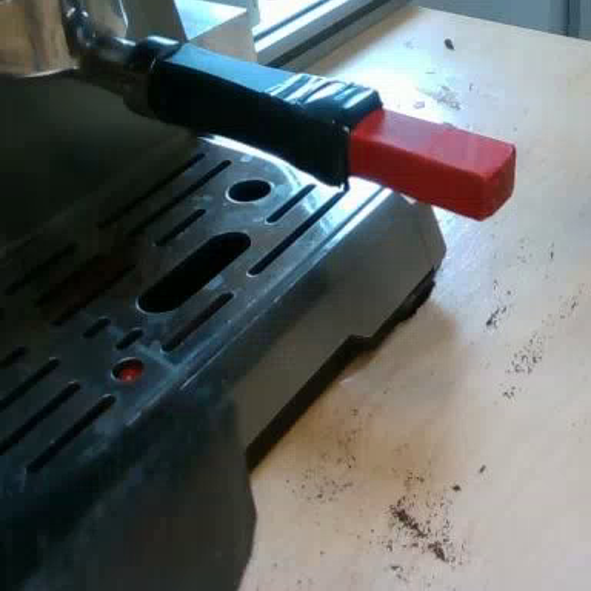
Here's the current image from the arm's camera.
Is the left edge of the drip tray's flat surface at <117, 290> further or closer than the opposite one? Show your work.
Normal (right, down, forward): [-0.13, -0.77, -0.62]
Result: further
